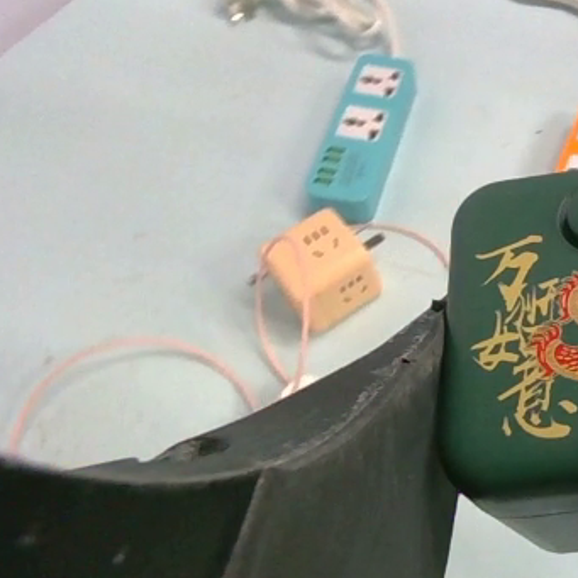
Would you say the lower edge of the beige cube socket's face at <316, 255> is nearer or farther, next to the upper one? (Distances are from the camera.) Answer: Nearer.
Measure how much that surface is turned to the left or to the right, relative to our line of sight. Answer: Left by 16 degrees.
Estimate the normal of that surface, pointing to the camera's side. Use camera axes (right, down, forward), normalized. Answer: [-0.26, -0.49, -0.83]
